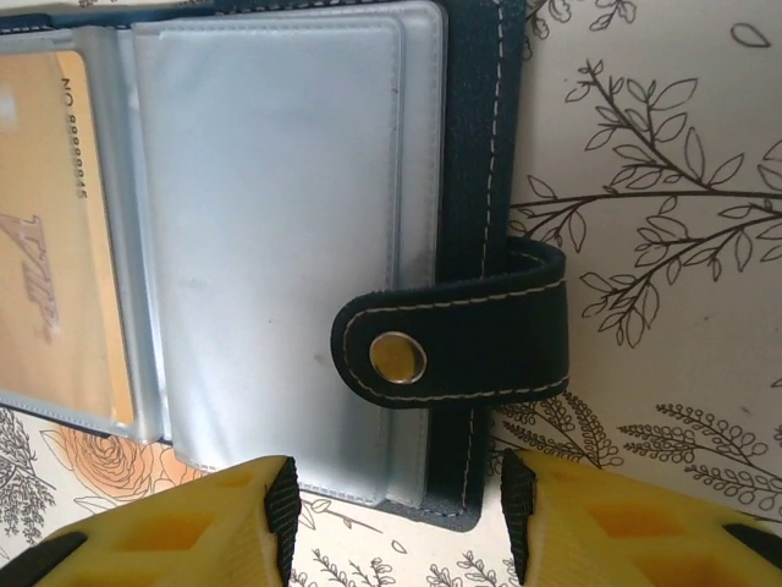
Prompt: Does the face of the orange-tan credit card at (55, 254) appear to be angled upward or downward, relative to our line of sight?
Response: downward

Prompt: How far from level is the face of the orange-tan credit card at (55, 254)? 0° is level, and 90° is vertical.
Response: 1°

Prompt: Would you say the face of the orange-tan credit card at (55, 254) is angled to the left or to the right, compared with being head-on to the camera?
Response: to the left

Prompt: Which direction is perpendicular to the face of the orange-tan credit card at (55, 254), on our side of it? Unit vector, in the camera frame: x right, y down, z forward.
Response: x=-0.35, y=0.26, z=-0.90

